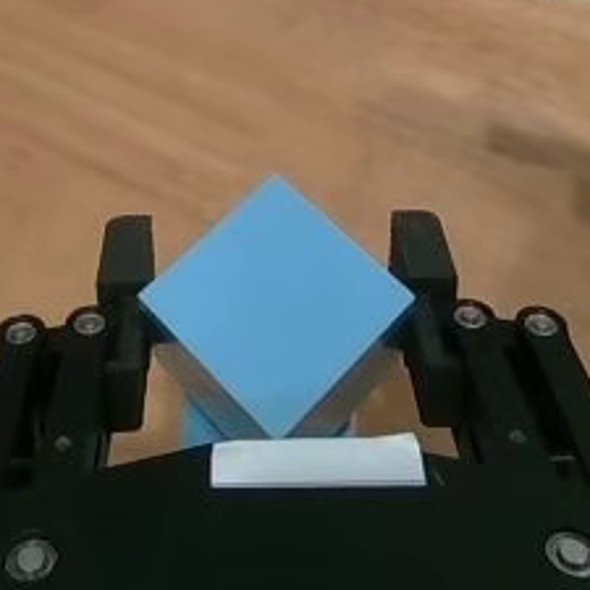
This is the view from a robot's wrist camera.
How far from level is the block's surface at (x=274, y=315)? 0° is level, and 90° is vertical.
4°

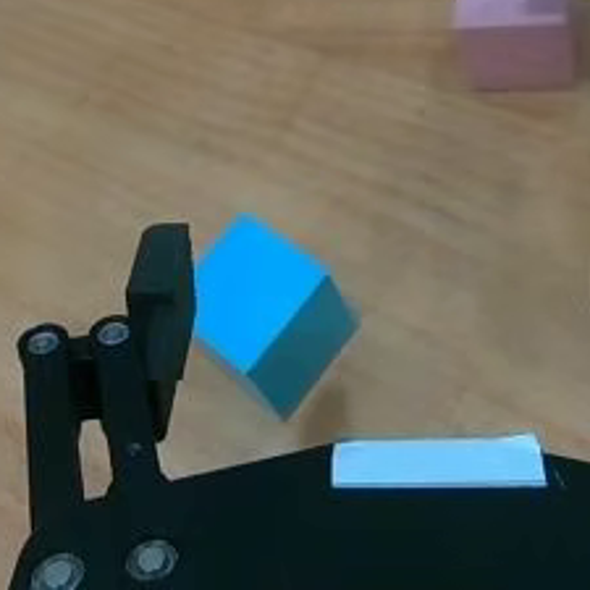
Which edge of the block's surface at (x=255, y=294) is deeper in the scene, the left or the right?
left

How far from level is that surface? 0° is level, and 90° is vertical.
0°

